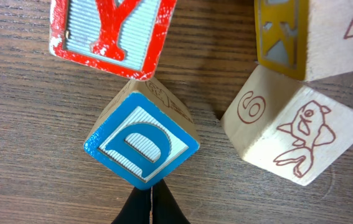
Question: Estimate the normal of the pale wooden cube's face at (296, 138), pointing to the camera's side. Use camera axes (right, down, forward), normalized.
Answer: [0.08, 0.41, -0.91]

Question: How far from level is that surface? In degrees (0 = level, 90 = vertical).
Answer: 1 degree

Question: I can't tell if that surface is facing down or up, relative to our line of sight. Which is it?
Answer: Down

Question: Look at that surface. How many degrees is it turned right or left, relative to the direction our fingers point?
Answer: 1 degree left

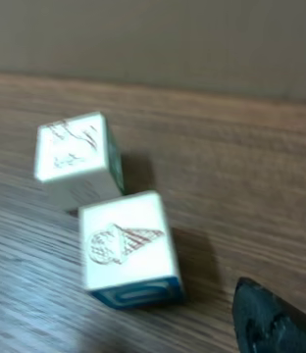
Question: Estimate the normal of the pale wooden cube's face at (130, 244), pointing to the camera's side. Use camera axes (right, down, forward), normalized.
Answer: [-0.15, -0.51, -0.85]

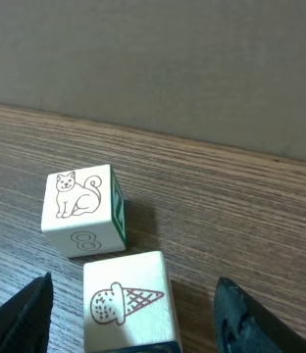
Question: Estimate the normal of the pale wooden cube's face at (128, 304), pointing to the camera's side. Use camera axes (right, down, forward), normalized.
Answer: [-0.13, -0.58, -0.81]

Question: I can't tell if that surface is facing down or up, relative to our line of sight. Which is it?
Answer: Up

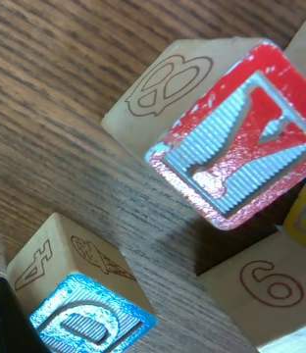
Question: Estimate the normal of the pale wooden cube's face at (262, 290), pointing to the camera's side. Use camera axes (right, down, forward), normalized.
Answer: [-0.47, -0.68, -0.56]

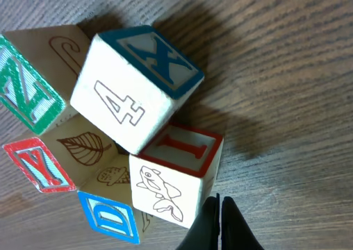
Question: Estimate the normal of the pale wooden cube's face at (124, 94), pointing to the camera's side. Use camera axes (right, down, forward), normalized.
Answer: [-0.41, 0.46, -0.79]

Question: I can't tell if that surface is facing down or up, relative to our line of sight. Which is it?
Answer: Down

